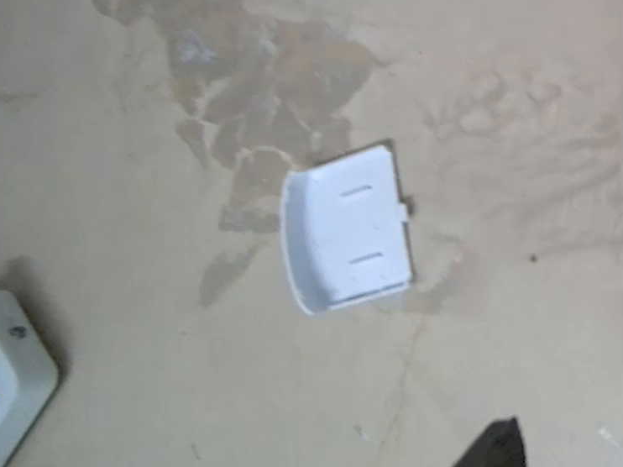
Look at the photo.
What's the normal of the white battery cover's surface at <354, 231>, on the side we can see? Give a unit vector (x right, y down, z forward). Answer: (-0.72, 0.02, -0.69)
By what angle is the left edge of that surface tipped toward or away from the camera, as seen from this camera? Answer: 43 degrees away.
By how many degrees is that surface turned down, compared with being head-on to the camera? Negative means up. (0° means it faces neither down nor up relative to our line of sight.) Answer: 2
